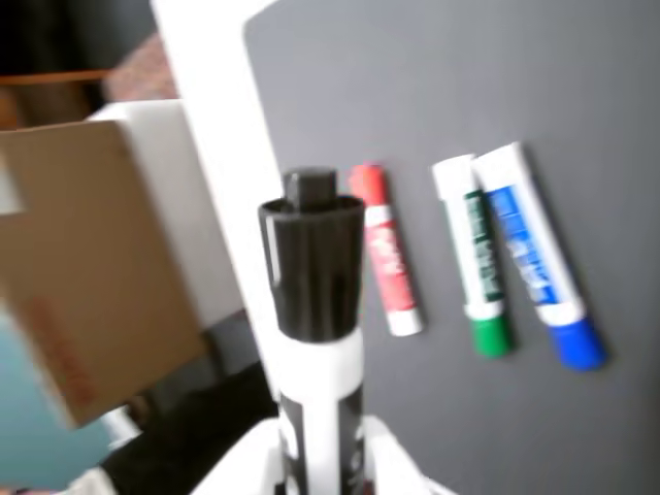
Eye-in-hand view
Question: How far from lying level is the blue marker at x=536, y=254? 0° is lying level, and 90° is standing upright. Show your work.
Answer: Ends: upper x=491, y=151; lower x=586, y=370
Axis, lower to upper (right, down, forward): [-0.43, -0.90, -0.06]
Up: [-0.69, 0.35, -0.63]
Result: 1 deg

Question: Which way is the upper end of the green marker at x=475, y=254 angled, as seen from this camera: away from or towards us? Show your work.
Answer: Ends: upper x=454, y=157; lower x=496, y=356
Axis, lower to upper (right, down, forward): [-0.29, -0.93, -0.21]
Result: towards

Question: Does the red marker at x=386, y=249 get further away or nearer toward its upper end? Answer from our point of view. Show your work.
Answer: Ends: upper x=366, y=163; lower x=406, y=335
Axis, lower to upper (right, down, forward): [-0.25, -0.94, -0.24]
Result: nearer

